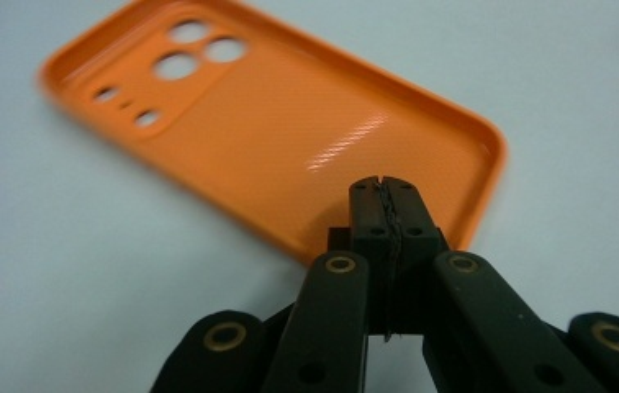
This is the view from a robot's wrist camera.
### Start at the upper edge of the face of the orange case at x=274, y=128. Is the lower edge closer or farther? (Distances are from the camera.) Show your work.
Normal (right, down, forward): [-0.02, -0.46, -0.89]
Result: closer

